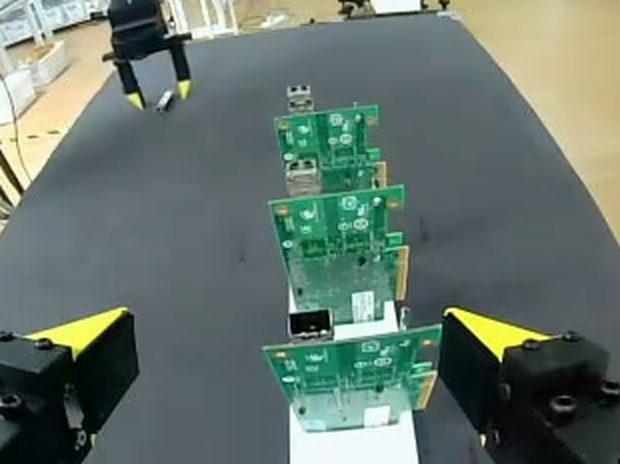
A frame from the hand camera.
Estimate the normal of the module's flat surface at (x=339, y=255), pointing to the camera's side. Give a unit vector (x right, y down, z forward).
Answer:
[0.02, 0.73, -0.69]
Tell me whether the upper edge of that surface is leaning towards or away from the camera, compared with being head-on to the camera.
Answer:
Towards.
